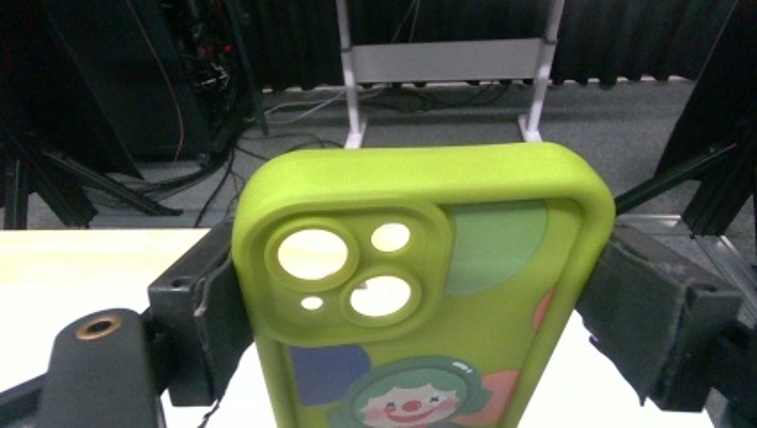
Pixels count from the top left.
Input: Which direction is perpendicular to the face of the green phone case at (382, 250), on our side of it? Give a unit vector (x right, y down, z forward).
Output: [0.11, 0.53, -0.84]
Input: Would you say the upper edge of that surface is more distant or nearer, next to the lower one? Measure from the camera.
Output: nearer
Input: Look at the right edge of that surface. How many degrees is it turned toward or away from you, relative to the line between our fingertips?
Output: 6 degrees away
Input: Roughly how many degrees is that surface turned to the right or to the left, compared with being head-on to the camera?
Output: 8 degrees right
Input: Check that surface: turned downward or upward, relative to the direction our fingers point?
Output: down
